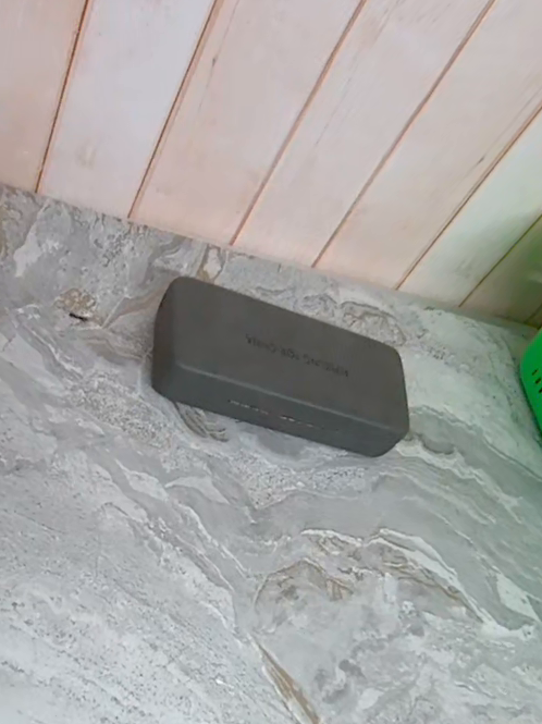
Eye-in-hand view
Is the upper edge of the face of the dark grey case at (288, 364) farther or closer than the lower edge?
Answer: farther
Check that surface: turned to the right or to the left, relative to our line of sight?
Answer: to the right
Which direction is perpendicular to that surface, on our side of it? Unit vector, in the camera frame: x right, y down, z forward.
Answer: x=0.47, y=-0.54, z=-0.69
